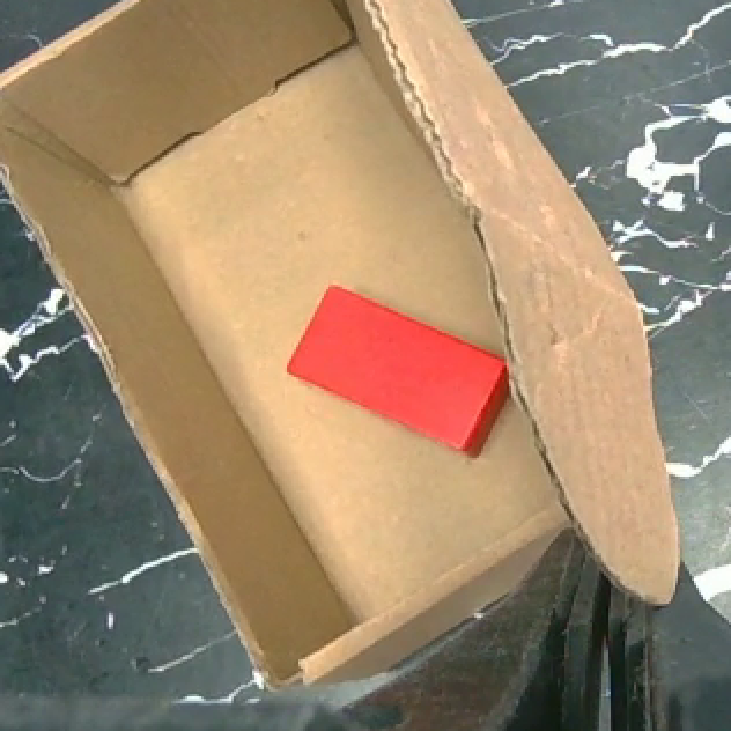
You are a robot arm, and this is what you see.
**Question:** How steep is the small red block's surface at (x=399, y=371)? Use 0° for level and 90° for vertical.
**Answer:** 1 deg

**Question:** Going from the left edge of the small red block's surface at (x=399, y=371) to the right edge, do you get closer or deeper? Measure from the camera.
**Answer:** Closer

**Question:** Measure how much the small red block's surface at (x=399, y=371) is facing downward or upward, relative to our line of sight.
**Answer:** 15 deg upward

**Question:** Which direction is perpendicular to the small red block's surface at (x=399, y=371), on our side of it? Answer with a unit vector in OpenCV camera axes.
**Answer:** (-0.32, -0.25, -0.91)

